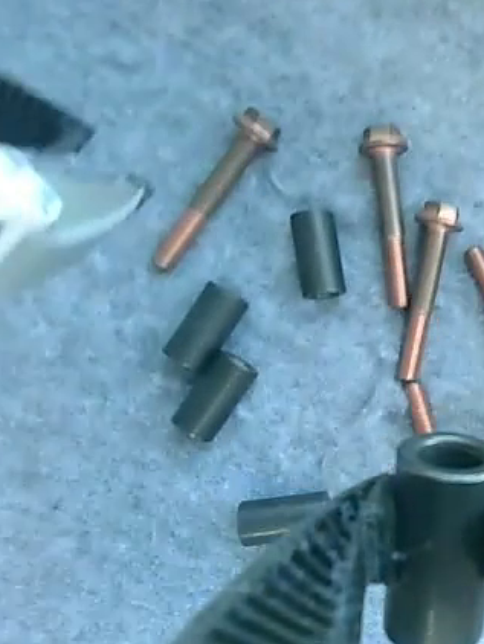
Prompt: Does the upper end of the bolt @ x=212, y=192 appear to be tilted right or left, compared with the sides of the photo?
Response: Right.

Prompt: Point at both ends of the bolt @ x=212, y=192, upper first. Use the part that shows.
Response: x=265, y=116 and x=158, y=268

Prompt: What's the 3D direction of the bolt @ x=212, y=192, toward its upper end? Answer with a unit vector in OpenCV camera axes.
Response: [0.55, -0.83, -0.09]

